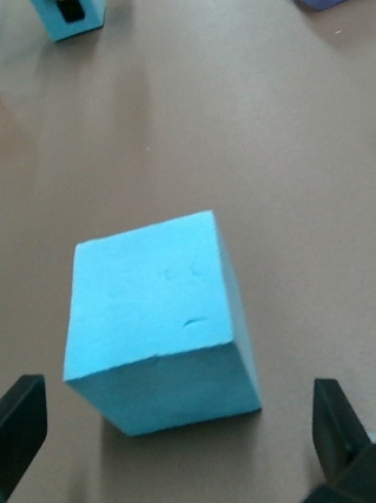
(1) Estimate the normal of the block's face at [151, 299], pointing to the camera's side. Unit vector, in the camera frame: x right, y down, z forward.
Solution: (-0.28, -0.60, -0.75)
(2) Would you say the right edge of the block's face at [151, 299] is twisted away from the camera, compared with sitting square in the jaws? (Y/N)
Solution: N
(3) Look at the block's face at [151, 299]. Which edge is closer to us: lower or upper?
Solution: the lower edge
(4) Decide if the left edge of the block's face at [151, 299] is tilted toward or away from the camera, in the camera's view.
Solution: away from the camera
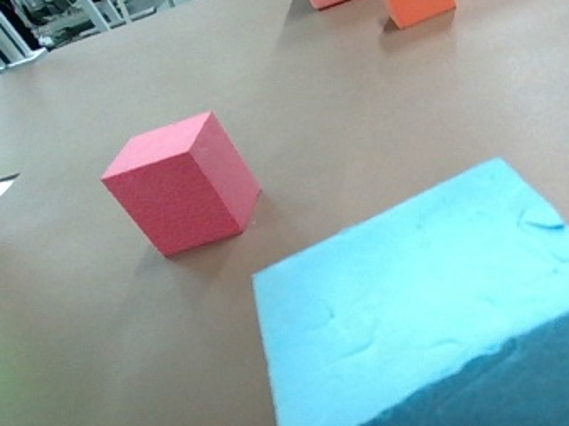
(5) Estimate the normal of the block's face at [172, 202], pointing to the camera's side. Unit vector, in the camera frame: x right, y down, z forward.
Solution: (-0.17, 0.49, -0.85)
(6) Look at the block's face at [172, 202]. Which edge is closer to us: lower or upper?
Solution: the upper edge
